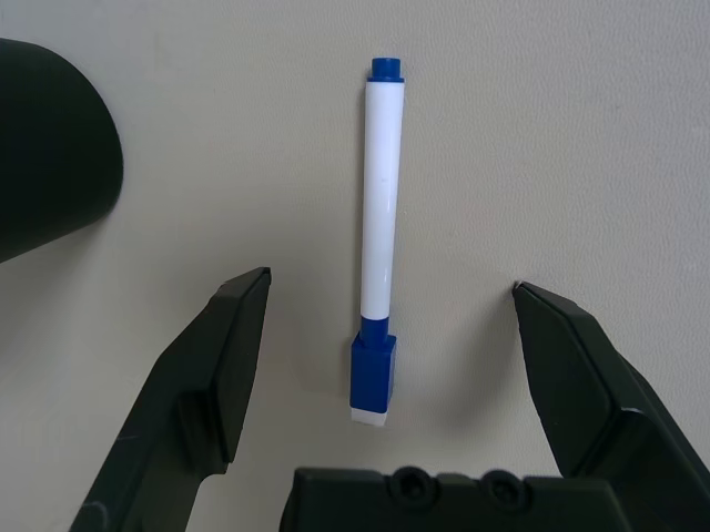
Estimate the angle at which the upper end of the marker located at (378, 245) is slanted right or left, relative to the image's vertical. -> 2° right
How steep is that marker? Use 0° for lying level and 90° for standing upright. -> 1°
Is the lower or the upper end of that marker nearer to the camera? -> upper
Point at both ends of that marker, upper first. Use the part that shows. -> (386, 58) and (370, 424)
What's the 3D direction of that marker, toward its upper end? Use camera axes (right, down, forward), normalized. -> (0.02, -0.94, -0.35)
